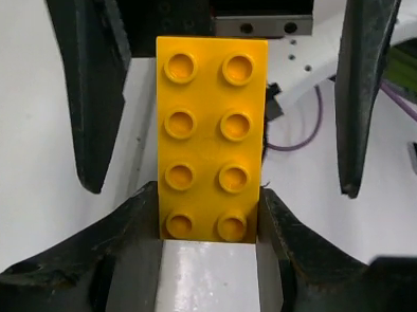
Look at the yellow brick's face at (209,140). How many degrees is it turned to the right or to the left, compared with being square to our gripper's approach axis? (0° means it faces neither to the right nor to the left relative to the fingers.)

0°

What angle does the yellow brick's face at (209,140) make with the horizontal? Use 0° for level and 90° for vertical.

53°

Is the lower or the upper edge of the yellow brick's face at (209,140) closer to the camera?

Upper

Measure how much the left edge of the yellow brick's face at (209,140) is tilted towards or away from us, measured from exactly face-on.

Away by 3°

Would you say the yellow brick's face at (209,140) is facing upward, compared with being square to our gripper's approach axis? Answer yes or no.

Yes

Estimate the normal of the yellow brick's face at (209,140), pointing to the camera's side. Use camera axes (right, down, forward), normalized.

x=-0.05, y=0.23, z=-0.97

